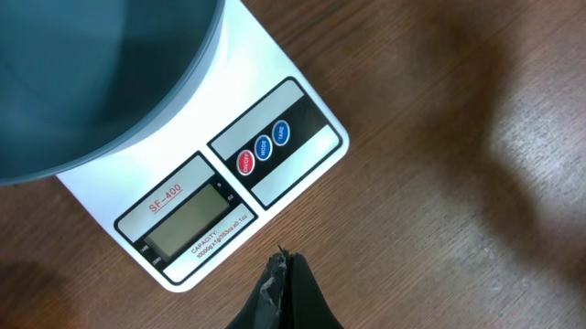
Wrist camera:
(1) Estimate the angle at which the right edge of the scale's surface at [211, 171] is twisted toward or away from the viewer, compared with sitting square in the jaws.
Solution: 8° away.
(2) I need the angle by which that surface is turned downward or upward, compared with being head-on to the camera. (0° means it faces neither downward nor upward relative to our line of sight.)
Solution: 5° down.
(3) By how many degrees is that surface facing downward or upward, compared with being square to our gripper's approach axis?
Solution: 22° up.
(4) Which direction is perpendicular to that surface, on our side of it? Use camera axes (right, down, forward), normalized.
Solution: x=0.14, y=0.07, z=-0.99
